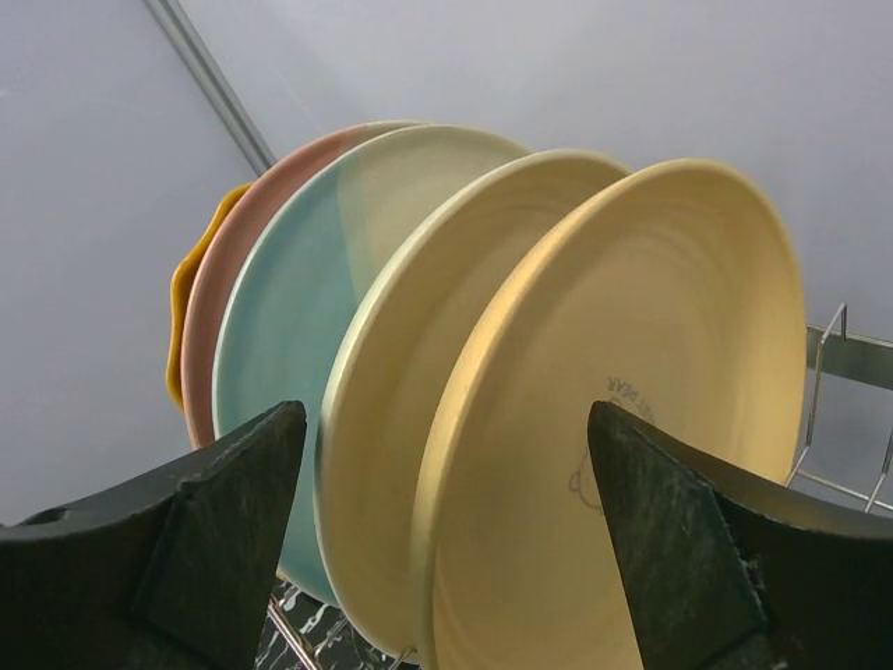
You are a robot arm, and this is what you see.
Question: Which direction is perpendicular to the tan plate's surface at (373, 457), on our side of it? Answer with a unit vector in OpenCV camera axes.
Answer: x=0.70, y=0.16, z=-0.70

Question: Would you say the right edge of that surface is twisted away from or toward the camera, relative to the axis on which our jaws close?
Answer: Away

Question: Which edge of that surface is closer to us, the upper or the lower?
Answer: Upper

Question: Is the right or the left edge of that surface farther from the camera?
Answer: Right

